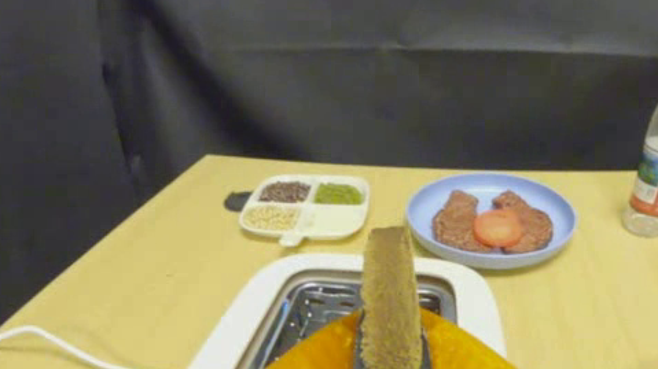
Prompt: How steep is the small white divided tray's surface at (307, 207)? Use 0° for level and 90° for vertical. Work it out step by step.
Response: Normal (right, down, forward): [-0.05, -0.88, -0.47]
Up: [-0.06, -0.88, -0.47]
Result: 0°.

